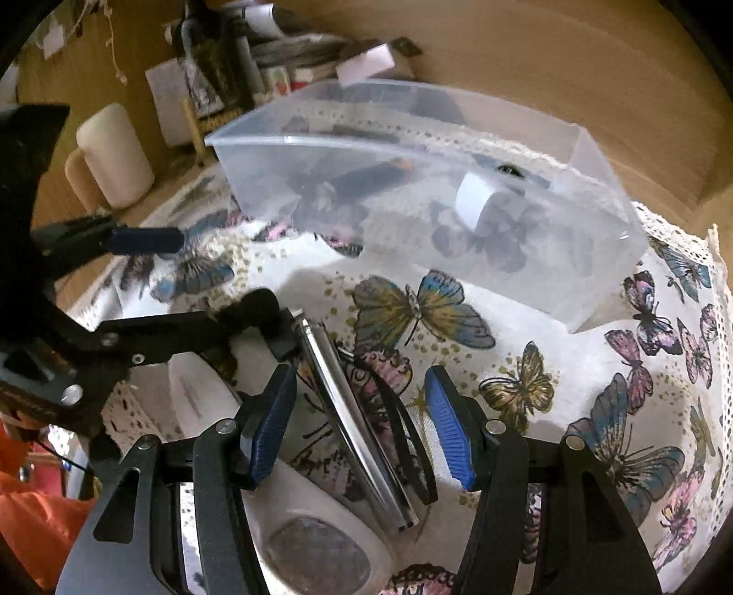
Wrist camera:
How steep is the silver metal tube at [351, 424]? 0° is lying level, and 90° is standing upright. 2°
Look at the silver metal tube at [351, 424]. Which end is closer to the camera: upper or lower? lower
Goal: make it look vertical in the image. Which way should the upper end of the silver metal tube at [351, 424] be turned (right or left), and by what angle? turn it 25° right
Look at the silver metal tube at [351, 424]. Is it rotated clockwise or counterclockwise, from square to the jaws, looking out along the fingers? counterclockwise
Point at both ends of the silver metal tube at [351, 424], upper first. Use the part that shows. [304, 312] and [404, 530]
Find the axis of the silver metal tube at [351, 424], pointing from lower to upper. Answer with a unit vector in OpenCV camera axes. (-0.42, -0.75, 0.51)
